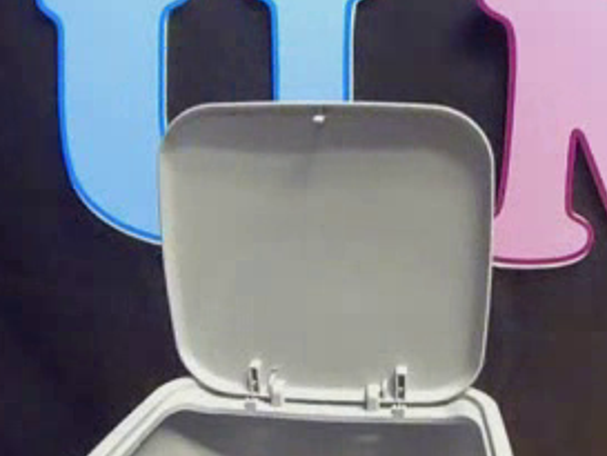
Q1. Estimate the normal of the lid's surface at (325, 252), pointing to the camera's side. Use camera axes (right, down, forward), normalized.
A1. [-0.09, 0.22, -0.97]

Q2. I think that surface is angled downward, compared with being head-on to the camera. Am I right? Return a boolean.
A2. true

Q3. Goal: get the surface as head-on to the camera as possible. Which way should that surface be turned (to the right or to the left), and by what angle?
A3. turn it 3 degrees right

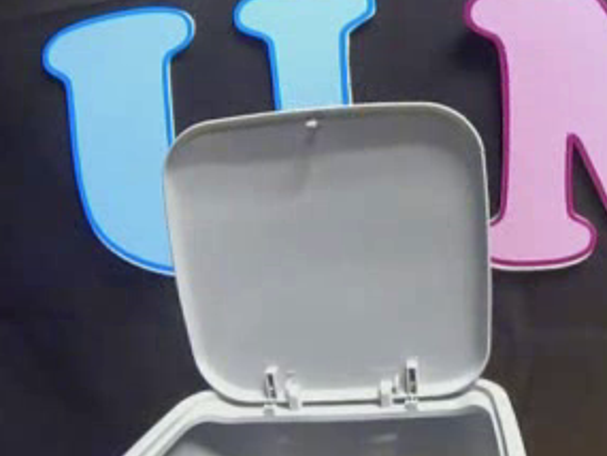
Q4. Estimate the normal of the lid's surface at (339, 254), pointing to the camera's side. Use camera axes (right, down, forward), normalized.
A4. [-0.11, 0.15, -0.98]

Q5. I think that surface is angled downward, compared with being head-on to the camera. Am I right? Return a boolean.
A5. true

